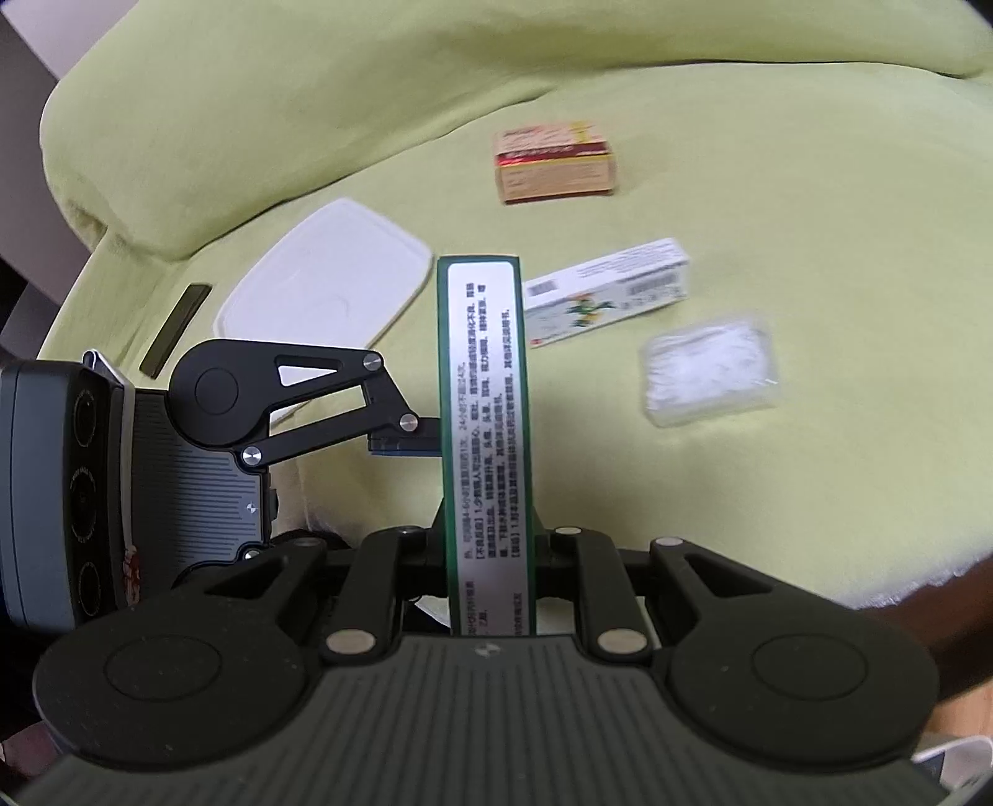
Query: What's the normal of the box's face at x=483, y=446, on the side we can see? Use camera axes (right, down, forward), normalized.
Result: x=0.08, y=-0.12, z=-0.99
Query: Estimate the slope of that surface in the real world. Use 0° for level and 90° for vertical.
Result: 31°
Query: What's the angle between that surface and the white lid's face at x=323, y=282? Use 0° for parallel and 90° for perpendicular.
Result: 31°
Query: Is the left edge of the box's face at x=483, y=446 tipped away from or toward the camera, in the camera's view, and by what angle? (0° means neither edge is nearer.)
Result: 3° toward
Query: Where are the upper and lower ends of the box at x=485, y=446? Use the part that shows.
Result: x=479, y=254 and x=491, y=637
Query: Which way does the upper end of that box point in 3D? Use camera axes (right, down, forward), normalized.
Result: x=-0.04, y=-0.99, z=0.12
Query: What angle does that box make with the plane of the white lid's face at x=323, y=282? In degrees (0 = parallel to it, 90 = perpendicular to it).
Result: 20°
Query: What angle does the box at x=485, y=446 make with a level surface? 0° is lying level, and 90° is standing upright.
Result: 20°
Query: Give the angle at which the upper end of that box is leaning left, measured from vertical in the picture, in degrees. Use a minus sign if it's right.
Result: 2
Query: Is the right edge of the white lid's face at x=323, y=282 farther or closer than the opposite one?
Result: Closer
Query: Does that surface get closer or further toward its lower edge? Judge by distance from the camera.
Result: Closer
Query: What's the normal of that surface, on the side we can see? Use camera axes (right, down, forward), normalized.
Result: x=-0.34, y=-0.42, z=-0.84
